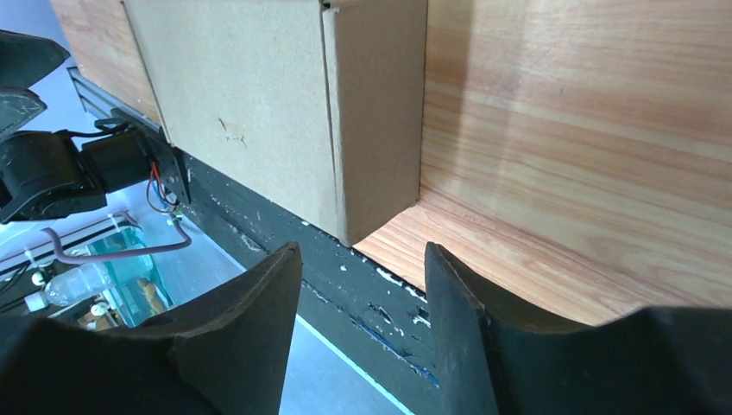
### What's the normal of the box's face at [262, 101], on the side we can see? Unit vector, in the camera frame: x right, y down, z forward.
(-0.67, 0.42, -0.61)

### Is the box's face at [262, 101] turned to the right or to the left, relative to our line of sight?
Left

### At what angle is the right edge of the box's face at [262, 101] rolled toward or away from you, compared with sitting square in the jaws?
Toward by 42°

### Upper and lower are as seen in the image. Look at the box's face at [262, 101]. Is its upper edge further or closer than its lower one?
Closer

